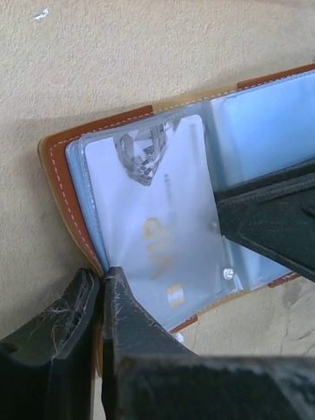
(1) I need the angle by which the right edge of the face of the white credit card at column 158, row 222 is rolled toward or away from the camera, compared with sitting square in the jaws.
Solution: 26 degrees away
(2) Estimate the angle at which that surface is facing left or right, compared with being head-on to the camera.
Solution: 33 degrees right
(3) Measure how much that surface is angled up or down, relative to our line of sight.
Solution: 13 degrees down
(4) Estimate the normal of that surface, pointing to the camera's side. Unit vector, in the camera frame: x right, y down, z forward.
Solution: x=0.53, y=0.17, z=-0.83
